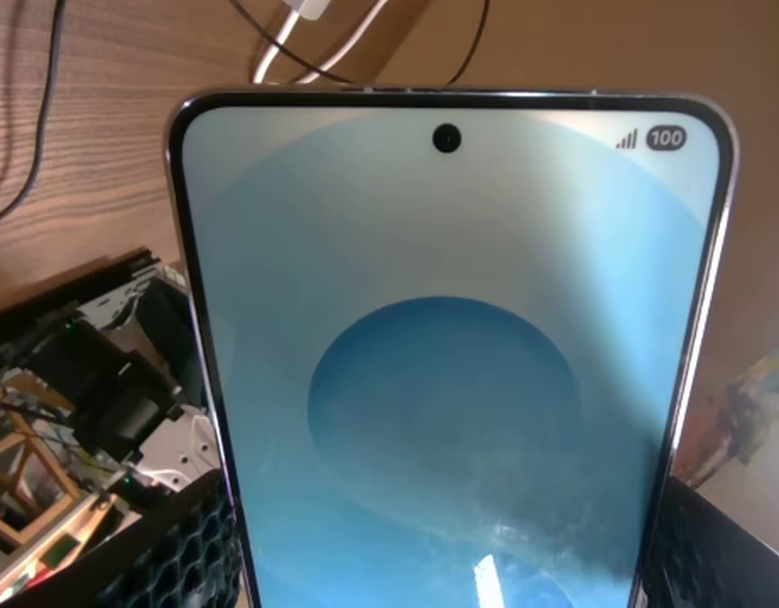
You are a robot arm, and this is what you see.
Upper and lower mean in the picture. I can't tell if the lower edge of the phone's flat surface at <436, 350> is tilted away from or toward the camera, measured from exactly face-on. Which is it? Away.
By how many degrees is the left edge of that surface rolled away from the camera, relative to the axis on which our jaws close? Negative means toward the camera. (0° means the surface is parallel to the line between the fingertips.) 0
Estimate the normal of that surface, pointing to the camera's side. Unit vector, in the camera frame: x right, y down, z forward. x=-0.09, y=0.34, z=-0.94
